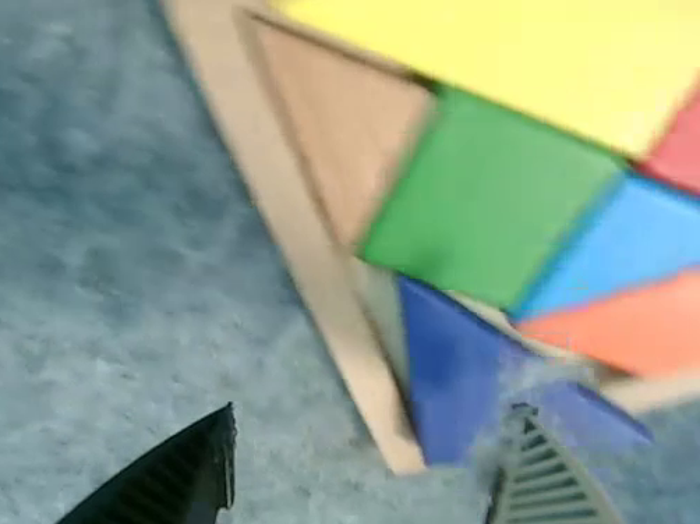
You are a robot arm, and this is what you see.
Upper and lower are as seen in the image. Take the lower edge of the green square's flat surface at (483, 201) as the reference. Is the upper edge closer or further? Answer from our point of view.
Closer.

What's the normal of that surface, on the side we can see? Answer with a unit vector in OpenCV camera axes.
[0.05, 0.43, -0.90]

